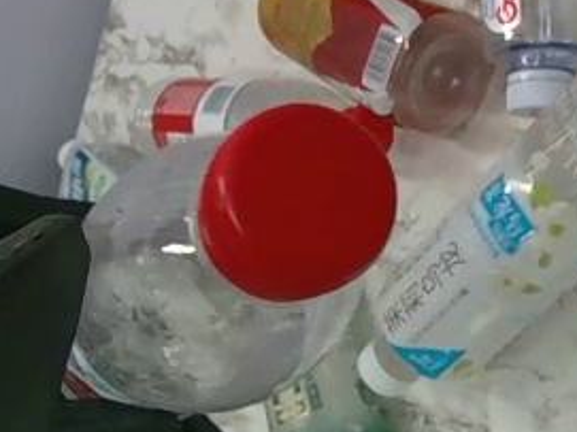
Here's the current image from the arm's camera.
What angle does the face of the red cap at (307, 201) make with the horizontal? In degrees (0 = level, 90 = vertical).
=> 63°
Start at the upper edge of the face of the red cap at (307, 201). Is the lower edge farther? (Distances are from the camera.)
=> no
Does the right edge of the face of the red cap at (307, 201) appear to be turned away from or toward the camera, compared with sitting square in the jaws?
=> away from the camera
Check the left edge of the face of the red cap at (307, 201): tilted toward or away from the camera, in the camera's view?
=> toward the camera
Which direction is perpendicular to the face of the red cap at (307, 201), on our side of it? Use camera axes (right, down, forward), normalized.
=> x=0.19, y=-0.14, z=-0.97
